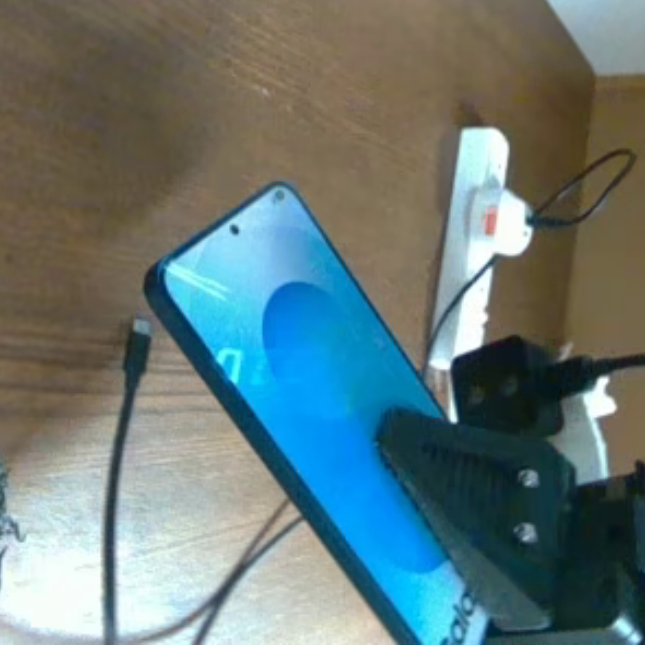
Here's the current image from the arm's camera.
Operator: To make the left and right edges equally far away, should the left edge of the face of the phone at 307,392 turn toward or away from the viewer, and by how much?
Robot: turn it 45 degrees away from the viewer
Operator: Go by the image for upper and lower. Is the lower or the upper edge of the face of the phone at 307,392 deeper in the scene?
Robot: the upper edge
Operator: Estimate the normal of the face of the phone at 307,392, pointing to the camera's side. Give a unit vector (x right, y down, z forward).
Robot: x=0.71, y=-0.25, z=-0.66
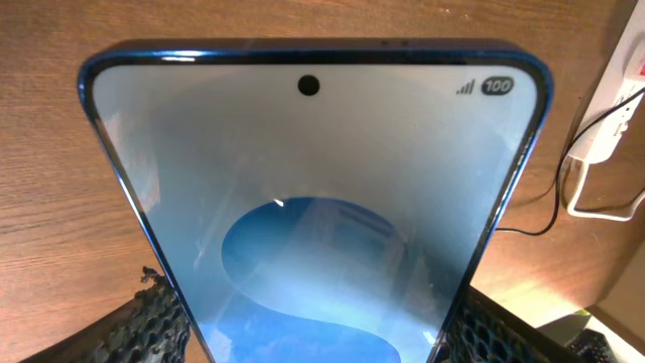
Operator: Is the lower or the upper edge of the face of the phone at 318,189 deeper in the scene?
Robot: the lower edge
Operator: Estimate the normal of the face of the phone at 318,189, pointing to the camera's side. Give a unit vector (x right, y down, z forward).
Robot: x=-0.04, y=0.56, z=-0.83
